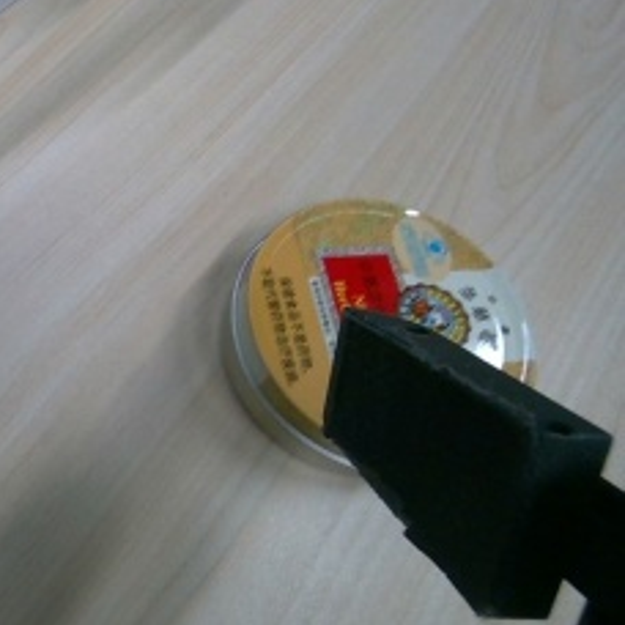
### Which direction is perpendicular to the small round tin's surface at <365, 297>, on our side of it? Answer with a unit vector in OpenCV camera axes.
[0.41, -0.39, -0.82]

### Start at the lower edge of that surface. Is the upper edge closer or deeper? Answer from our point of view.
Deeper

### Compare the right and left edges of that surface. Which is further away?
Right

